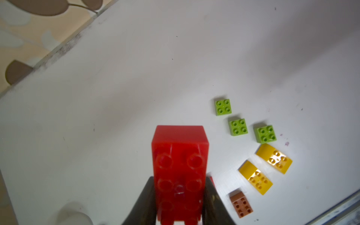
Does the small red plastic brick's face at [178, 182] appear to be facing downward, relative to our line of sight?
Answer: Yes
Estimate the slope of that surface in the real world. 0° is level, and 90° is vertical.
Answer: 24°
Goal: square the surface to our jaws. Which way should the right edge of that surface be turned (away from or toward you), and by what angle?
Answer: 0°
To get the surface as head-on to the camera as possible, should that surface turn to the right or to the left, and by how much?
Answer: Turn it to the right by 1°
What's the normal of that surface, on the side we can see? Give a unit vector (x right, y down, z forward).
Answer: [0.00, 0.28, -0.96]
